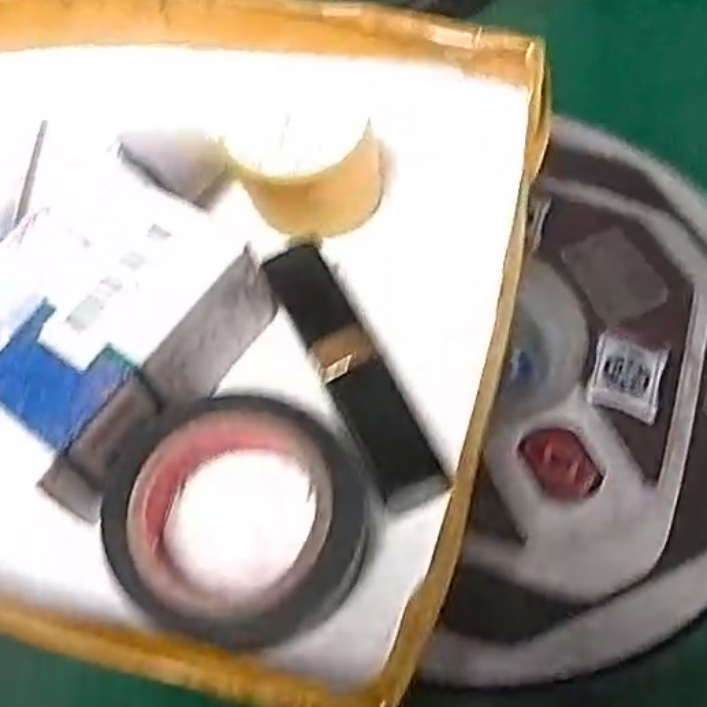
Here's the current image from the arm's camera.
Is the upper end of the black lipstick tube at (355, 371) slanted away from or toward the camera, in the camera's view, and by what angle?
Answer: Away from the camera by 29°
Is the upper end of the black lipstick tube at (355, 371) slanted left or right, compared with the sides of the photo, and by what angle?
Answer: Left by 28°
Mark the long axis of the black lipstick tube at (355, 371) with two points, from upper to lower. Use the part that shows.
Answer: (286, 246) and (421, 498)
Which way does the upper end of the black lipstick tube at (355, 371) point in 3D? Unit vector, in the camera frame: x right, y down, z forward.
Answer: (-0.42, -0.77, 0.48)
